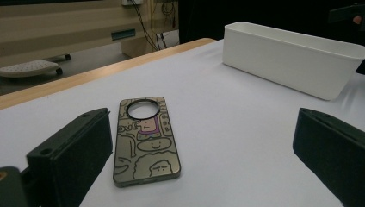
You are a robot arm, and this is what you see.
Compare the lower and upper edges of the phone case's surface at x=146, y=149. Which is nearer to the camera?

Lower.

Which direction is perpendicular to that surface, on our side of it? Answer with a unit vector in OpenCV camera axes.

(0.03, -0.81, -0.59)

